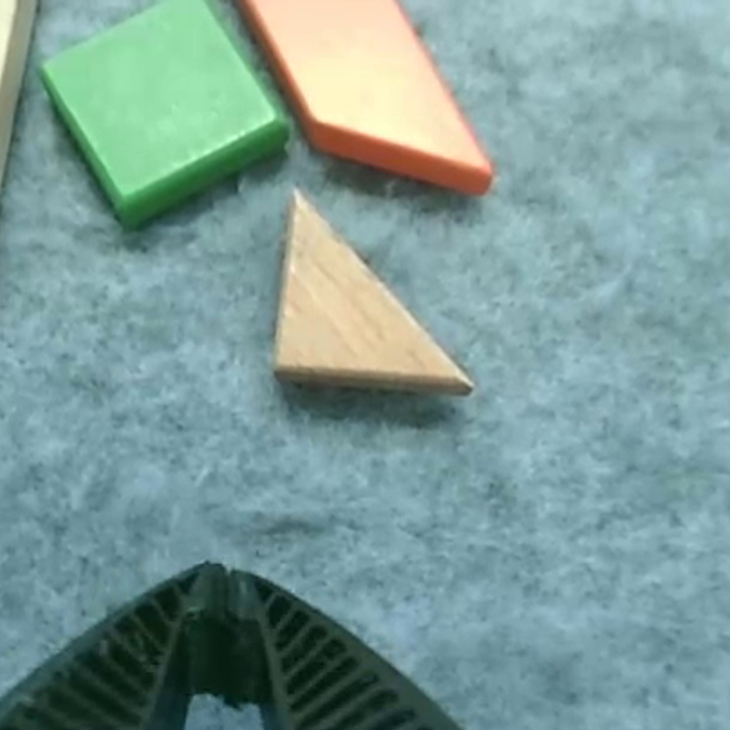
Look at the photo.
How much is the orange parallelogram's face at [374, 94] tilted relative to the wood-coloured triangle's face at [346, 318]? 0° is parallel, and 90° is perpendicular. 1°
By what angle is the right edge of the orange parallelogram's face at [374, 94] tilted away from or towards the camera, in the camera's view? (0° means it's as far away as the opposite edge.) 6° away
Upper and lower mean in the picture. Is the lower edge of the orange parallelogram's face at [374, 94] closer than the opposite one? Yes
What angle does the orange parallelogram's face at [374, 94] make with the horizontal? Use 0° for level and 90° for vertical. 2°
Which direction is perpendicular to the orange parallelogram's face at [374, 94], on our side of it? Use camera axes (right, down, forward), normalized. (0.09, -0.31, -0.95)
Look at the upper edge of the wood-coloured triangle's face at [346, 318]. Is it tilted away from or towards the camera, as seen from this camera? Away
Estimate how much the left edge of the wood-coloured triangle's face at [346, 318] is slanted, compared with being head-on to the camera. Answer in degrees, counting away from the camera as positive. -4
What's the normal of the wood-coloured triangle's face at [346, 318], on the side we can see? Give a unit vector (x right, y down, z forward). (0.08, -0.31, -0.95)
